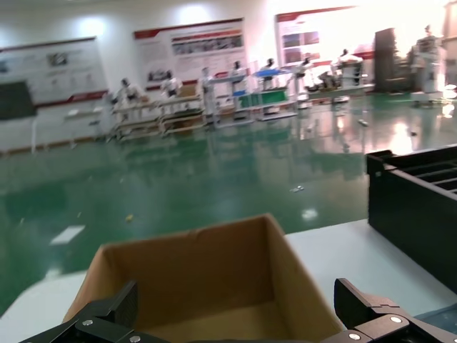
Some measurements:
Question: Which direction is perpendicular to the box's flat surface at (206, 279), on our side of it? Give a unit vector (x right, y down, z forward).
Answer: [0.13, 0.28, -0.95]

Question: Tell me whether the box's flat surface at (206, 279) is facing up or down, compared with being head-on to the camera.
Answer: down

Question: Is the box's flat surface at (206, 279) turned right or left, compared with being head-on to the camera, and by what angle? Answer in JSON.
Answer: {"direction": "right", "degrees": 5}

